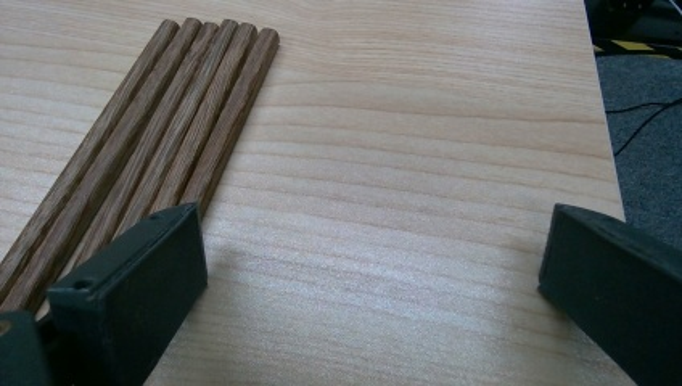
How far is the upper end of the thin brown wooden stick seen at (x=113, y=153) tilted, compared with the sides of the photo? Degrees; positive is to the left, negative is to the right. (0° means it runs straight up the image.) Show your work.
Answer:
Ends: upper (x=195, y=19); lower (x=15, y=312)
Result: -31
